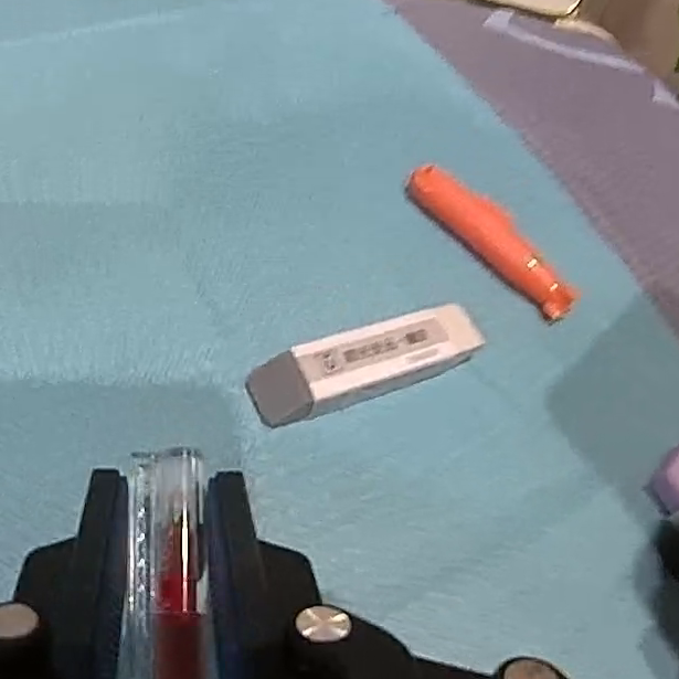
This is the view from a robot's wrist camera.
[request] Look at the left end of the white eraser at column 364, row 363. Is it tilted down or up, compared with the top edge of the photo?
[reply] down
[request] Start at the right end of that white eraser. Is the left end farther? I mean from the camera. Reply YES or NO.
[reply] NO
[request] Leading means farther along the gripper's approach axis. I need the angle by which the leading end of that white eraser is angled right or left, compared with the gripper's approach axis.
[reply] 73° right
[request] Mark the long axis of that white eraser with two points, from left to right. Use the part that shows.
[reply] column 251, row 404 and column 477, row 320
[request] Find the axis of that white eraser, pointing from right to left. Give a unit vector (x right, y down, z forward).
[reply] x=-0.85, y=0.29, z=-0.44
